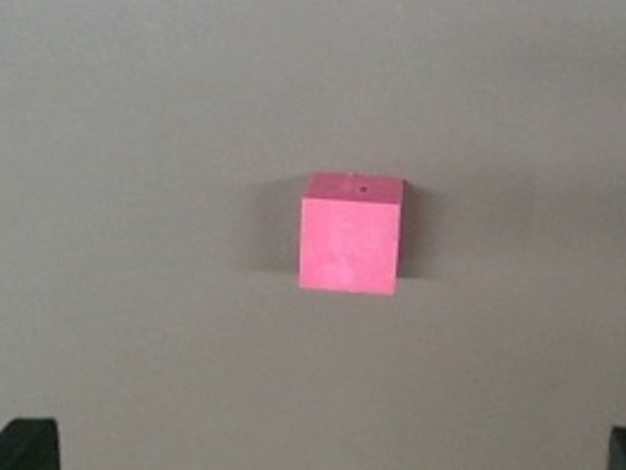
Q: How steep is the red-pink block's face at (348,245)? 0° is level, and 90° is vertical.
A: 2°
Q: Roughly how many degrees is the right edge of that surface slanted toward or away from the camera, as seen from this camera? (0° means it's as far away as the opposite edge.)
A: toward by 6°
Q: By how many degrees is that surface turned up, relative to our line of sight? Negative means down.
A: -19
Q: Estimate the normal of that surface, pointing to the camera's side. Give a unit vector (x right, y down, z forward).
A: (-0.14, 0.31, -0.94)
